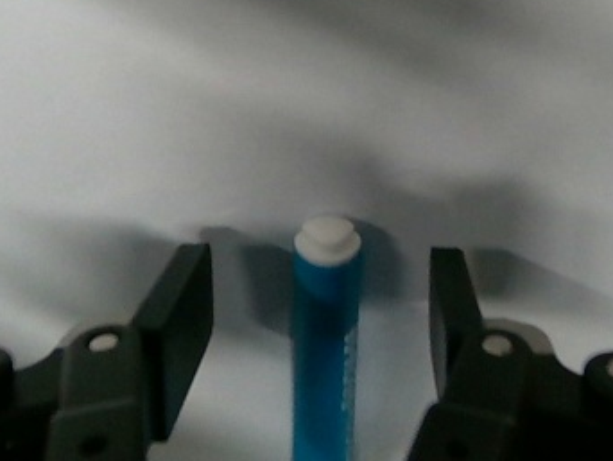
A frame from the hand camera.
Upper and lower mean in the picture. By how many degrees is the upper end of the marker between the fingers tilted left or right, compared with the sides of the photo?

right by 3°

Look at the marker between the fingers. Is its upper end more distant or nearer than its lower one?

nearer

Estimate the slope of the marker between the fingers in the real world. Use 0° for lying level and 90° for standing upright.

0°

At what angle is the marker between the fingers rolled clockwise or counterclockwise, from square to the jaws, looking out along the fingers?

clockwise by 4°

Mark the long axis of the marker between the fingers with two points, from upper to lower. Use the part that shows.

(330,216) and (318,460)

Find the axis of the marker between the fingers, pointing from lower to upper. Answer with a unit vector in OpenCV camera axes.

(0.02, -0.86, -0.51)

